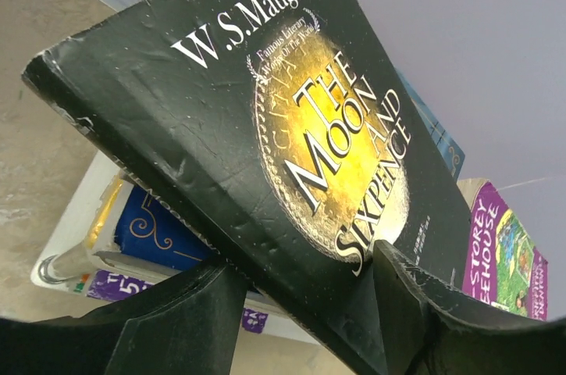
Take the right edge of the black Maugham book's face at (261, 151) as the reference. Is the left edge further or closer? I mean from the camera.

Closer.

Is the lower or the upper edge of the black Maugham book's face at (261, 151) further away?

Upper.

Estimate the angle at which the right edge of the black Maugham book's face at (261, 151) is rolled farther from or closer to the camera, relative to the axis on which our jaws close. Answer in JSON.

{"direction": "farther", "degrees": 46}

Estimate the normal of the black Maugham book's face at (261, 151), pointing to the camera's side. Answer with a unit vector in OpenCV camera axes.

x=0.63, y=-0.19, z=-0.75

